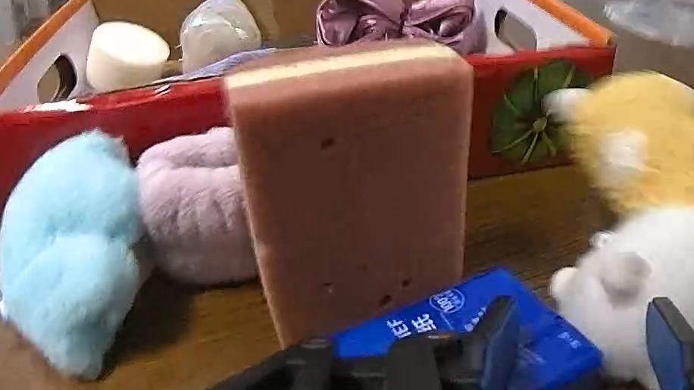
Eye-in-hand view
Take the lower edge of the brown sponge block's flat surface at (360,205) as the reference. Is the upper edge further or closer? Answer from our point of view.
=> closer
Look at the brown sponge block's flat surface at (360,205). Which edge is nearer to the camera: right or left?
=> left
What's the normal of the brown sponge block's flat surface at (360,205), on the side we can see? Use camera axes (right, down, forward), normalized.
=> x=0.28, y=0.52, z=-0.81
